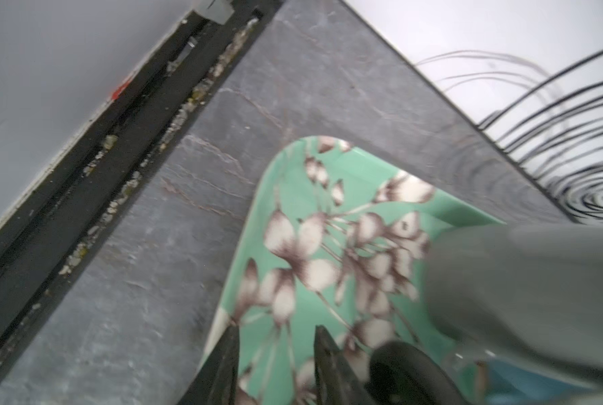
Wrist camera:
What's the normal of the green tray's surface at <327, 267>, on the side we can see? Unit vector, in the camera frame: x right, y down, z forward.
(0.39, -0.15, -0.91)

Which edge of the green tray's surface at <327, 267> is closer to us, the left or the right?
Left

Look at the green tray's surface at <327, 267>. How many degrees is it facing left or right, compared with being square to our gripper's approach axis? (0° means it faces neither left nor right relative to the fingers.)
19 degrees right

